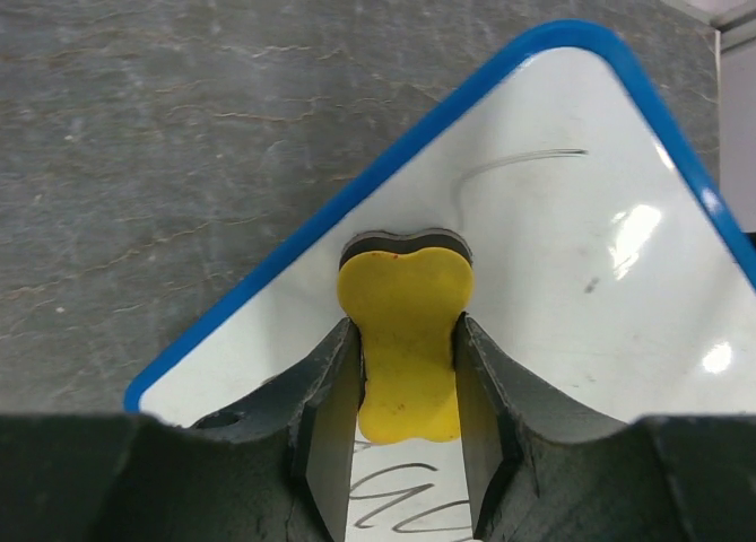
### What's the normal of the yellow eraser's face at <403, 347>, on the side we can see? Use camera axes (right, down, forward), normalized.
[-0.10, 0.35, -0.93]

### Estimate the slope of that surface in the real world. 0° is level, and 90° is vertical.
37°

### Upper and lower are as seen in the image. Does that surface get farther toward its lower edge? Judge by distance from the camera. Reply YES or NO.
YES

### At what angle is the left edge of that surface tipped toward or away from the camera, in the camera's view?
away by 3°

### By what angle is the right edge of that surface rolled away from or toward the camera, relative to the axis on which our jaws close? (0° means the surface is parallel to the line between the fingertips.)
toward by 2°

